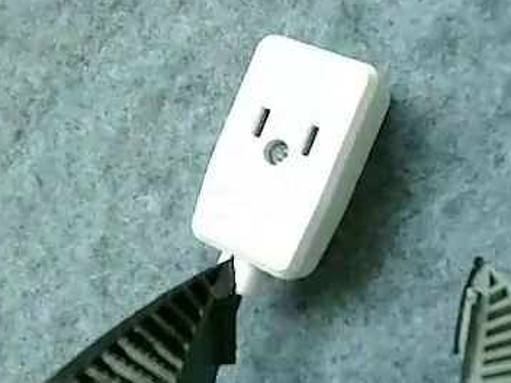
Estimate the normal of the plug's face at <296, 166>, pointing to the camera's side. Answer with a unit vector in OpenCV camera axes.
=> (-0.38, -0.06, -0.92)
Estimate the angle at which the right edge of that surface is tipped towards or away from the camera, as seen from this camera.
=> Towards by 19 deg
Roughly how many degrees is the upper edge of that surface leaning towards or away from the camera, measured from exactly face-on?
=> Away by 6 deg
